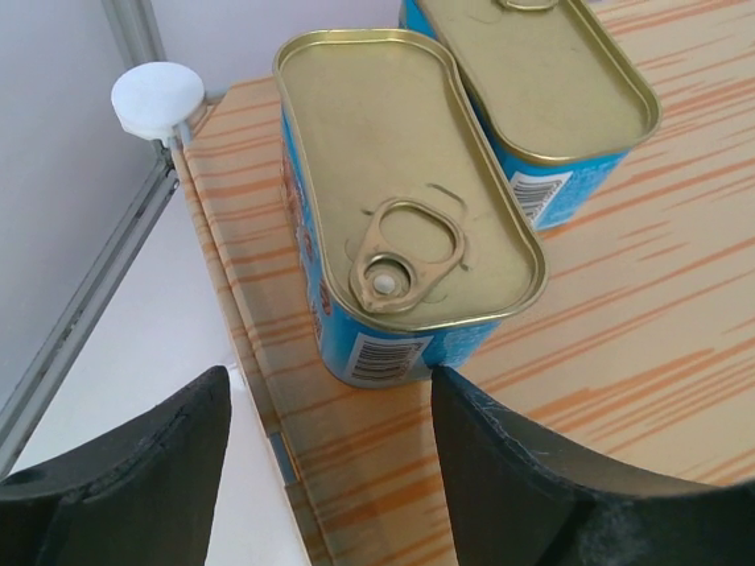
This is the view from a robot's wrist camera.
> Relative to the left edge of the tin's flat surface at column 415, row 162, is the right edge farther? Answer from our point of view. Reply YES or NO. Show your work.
Normal (right, down, forward): x=0.16, y=-0.47, z=-0.87
Result: YES
